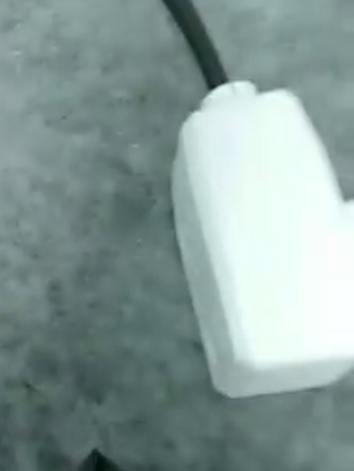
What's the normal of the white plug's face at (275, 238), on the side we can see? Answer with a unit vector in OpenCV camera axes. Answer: [0.05, -0.37, -0.93]
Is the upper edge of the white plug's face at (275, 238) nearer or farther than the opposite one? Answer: farther
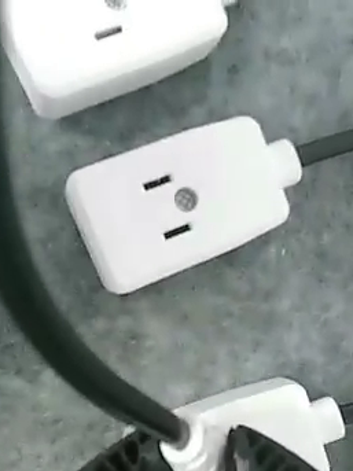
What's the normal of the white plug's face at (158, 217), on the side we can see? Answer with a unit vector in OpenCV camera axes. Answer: [0.12, -0.12, -0.99]
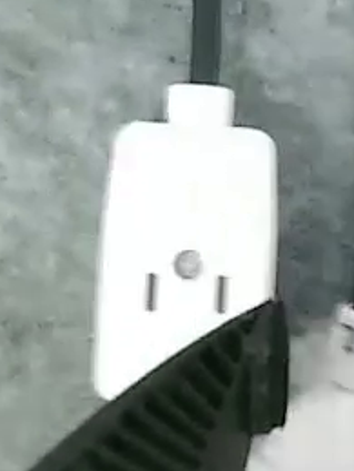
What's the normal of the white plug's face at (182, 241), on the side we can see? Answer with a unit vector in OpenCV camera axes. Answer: [-0.15, 0.07, -0.99]
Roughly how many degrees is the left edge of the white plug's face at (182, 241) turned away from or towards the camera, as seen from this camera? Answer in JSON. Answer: {"direction": "away", "degrees": 8}
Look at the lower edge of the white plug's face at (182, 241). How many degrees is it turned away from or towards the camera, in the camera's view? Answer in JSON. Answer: {"direction": "away", "degrees": 5}
